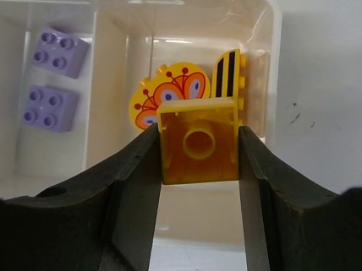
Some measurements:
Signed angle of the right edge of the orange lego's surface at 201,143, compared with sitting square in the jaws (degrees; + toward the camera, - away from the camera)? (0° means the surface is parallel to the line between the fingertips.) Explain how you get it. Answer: Normal (right, down, forward): (-0.11, 0.27, -0.96)
Line between the fingertips: (0.99, 0.01, -0.10)
Result: 0
